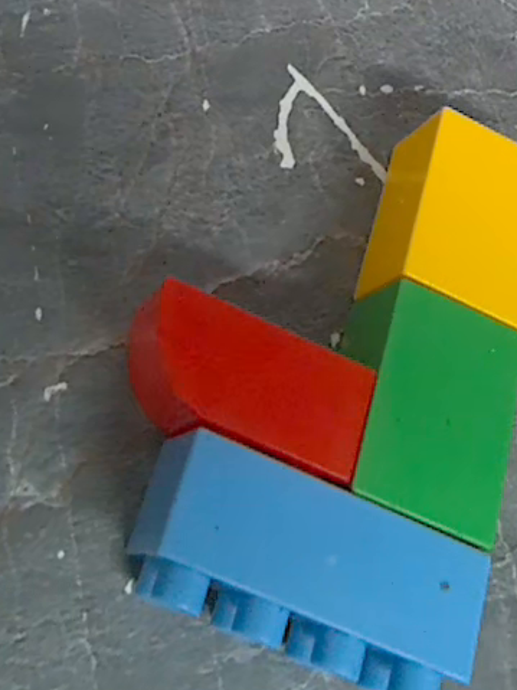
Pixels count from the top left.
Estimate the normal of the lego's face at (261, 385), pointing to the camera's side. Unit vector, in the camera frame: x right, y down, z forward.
[0.29, -0.13, -0.95]

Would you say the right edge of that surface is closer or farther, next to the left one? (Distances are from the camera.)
farther

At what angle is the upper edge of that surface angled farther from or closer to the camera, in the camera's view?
6° farther from the camera

